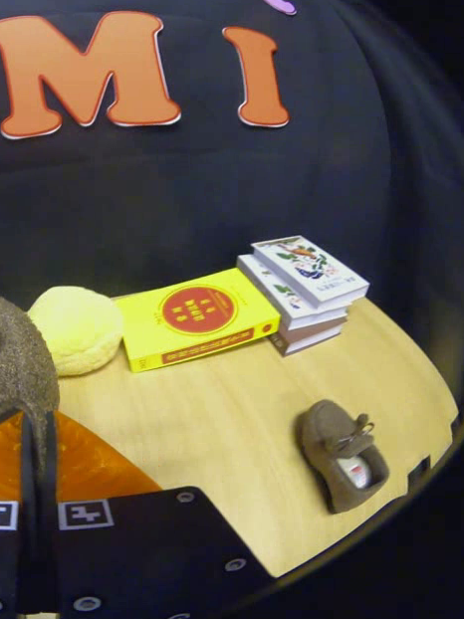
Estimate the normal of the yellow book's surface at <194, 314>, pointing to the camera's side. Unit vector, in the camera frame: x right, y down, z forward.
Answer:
[0.05, -0.74, -0.67]
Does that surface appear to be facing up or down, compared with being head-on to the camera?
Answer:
Up.
